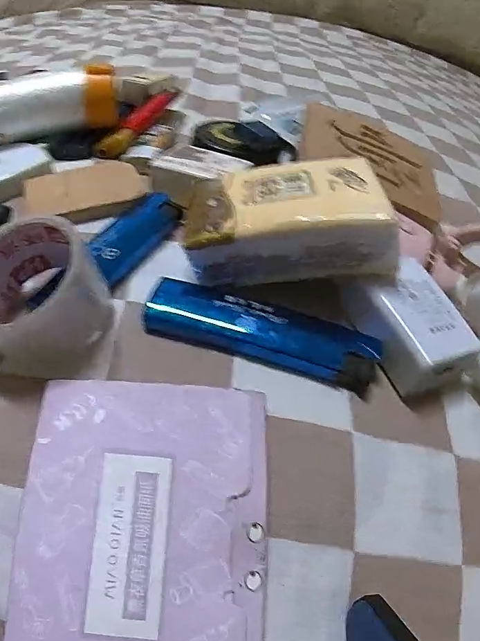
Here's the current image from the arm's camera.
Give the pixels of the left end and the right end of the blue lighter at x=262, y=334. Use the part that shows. x=144, y=302 and x=377, y=374
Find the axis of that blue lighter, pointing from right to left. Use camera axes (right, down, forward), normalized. x=-0.96, y=-0.28, z=0.04
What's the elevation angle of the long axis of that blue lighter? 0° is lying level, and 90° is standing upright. 0 deg
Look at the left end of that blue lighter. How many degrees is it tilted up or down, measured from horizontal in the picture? Up by 17 deg
